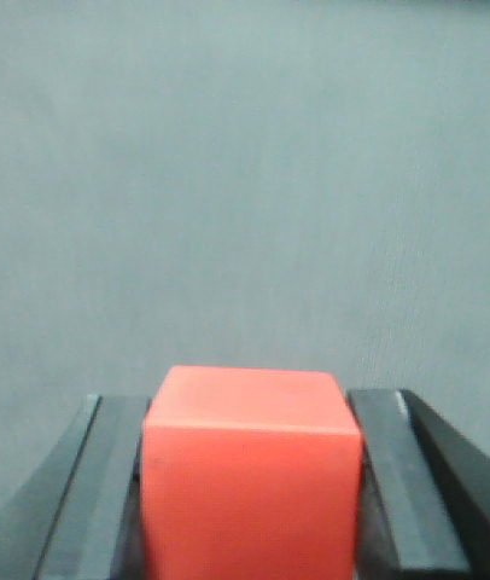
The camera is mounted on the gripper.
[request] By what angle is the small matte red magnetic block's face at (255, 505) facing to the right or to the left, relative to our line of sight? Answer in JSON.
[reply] {"direction": "right", "degrees": 2}
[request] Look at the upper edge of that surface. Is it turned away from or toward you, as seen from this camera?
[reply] toward
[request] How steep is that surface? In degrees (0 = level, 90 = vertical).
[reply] 50 deg
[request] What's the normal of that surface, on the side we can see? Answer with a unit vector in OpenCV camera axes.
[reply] x=0.01, y=0.13, z=-0.99
